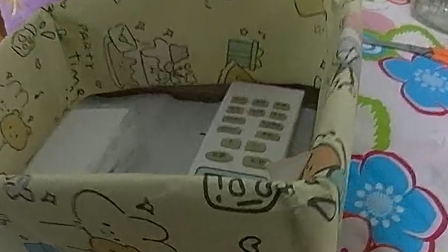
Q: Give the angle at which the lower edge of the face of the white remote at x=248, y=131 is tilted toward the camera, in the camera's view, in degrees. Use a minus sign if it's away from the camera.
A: 47
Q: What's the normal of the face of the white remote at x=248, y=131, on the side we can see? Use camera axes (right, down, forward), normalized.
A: (-0.14, -0.73, -0.67)
